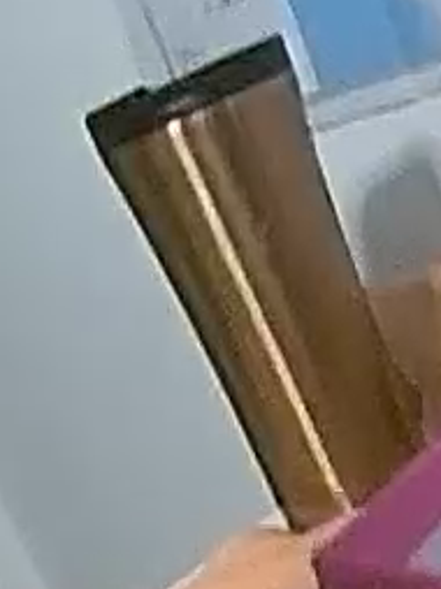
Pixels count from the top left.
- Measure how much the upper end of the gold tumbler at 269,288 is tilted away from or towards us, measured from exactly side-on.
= 13° towards
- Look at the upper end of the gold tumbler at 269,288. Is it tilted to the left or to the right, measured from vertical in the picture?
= left
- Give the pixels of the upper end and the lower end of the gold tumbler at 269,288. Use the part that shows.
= 182,71 and 361,504
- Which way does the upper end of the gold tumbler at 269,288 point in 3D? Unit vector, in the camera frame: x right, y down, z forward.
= [-0.40, -0.89, -0.21]
